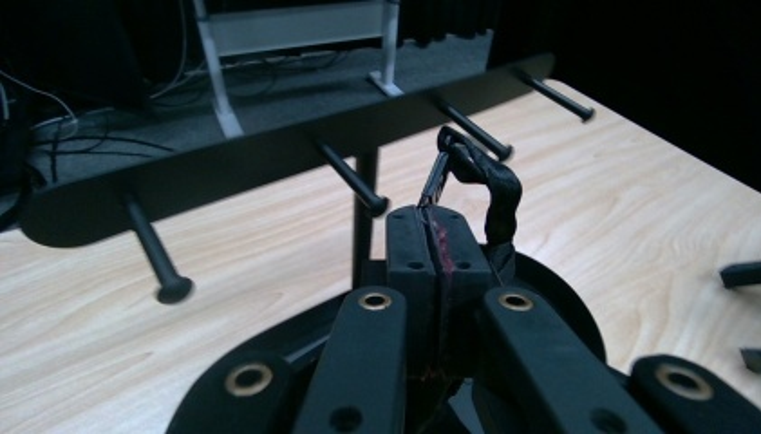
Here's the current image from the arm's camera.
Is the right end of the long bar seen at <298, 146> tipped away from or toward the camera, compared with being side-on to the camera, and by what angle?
30 deg away

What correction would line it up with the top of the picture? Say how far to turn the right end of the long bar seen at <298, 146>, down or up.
Turn it 17 deg down

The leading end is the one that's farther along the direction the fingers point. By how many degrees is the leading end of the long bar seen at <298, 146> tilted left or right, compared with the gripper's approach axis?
54 deg right

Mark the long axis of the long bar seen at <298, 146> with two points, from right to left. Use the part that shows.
<528, 77> and <23, 230>

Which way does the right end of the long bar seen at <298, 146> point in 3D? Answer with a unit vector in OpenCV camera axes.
x=0.80, y=-0.36, z=0.48

